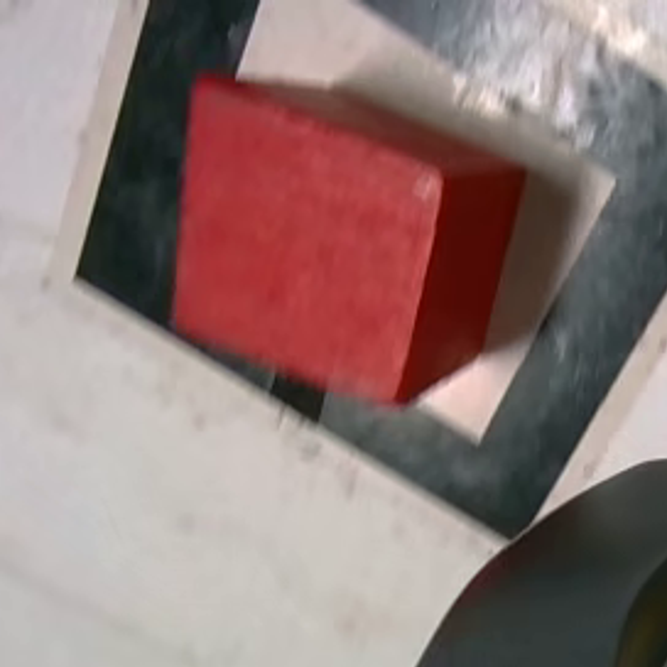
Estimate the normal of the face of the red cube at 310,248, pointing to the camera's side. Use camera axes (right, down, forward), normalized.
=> x=-0.49, y=0.21, z=-0.84
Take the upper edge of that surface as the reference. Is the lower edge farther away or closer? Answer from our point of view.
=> Farther away
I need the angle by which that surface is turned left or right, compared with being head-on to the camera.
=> 31 deg left
